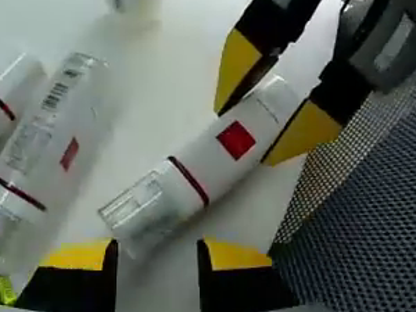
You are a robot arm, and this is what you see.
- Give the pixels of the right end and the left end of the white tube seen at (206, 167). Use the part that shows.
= (291, 88) and (115, 239)
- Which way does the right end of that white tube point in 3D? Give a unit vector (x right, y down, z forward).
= x=0.71, y=-0.60, z=0.37
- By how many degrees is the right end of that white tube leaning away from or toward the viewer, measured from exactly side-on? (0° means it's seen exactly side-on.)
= away by 24 degrees
